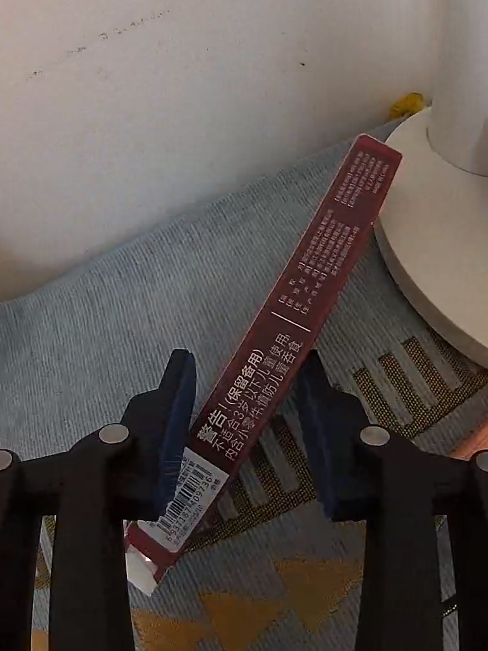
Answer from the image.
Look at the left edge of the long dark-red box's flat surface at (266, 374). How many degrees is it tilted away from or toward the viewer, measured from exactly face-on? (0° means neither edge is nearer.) Away from the viewer by 7°
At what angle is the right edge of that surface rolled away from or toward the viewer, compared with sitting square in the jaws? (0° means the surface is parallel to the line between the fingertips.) Toward the viewer by 11°
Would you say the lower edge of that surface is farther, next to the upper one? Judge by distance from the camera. No
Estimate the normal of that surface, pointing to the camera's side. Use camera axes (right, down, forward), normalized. x=-0.18, y=-0.29, z=-0.94
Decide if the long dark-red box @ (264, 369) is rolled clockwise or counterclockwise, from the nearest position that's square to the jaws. Clockwise
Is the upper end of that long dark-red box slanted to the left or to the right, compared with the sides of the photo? To the right
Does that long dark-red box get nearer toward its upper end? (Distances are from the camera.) No
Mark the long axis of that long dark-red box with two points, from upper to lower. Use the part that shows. (378, 140) and (132, 585)
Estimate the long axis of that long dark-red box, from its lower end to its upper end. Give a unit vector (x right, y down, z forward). x=0.48, y=-0.86, z=0.18
